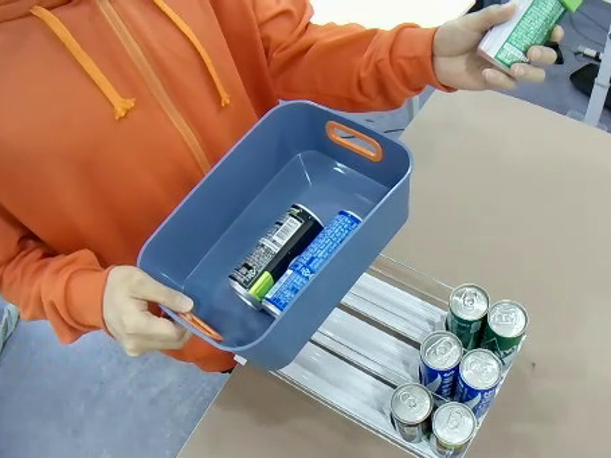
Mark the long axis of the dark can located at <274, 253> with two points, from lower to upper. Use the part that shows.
<239, 295> and <310, 211>
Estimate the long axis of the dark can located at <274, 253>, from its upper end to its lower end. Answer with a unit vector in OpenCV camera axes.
[-0.63, 0.74, -0.22]
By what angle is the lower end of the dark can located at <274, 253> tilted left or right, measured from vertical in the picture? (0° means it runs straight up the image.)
40° left
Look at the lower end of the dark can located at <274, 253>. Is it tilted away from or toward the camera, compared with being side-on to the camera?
toward
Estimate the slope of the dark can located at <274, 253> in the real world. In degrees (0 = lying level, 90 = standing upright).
8°
